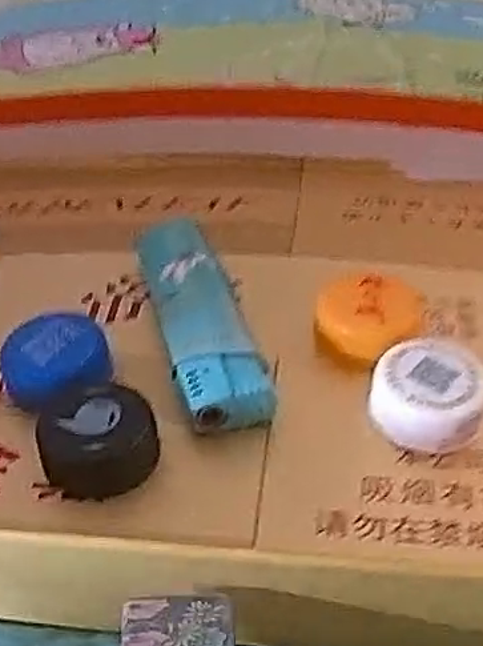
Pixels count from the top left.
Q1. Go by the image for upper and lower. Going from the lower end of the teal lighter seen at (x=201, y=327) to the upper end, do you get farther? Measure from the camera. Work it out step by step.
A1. Ends: upper (x=162, y=220); lower (x=239, y=436)
Axis, lower to upper (right, down, forward): x=-0.26, y=-0.63, z=0.73
Result: yes

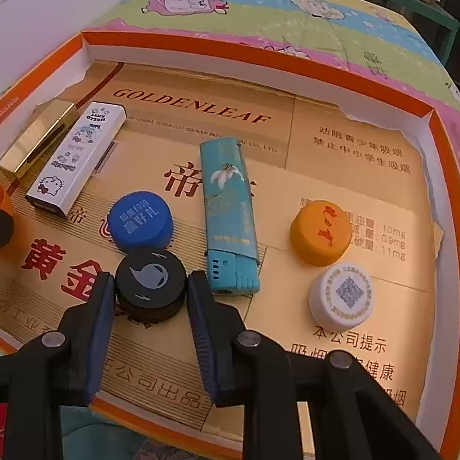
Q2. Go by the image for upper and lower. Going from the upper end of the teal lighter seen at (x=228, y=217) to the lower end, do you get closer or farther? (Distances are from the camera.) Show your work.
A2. Ends: lower (x=233, y=297); upper (x=220, y=137)
Axis, upper to lower (right, down, forward): x=0.07, y=0.89, z=-0.45
Result: closer

